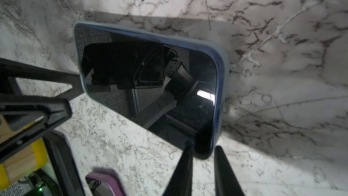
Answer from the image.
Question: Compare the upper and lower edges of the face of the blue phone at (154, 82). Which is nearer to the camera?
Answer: upper

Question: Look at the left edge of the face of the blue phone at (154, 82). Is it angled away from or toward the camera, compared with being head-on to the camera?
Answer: away

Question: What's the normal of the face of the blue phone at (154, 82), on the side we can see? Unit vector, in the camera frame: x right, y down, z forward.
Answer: (-0.57, 0.37, -0.73)

